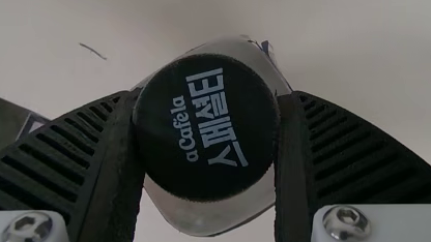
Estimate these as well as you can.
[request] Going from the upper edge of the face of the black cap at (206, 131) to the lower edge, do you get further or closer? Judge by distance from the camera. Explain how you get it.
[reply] Normal (right, down, forward): (-0.12, 0.12, -0.99)
Result: further
